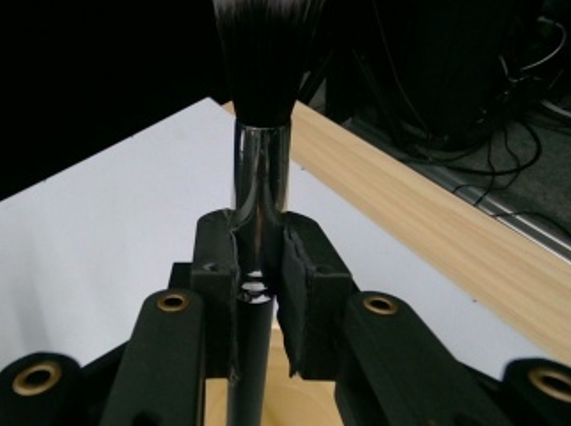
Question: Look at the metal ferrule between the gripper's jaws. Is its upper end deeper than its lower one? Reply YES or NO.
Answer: NO

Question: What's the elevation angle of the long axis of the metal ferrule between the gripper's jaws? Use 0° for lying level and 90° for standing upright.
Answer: 59 degrees

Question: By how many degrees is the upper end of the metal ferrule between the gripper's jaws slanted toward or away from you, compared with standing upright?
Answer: 29 degrees away from me

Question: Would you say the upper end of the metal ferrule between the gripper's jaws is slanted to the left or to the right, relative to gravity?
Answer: to the right

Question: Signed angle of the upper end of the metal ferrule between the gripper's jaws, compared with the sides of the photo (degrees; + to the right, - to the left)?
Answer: 2

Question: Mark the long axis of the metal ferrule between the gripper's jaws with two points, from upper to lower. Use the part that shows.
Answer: [262, 123] and [256, 301]

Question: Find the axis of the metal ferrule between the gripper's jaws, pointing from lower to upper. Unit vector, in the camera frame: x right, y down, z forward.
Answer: [0.05, -0.94, -0.33]

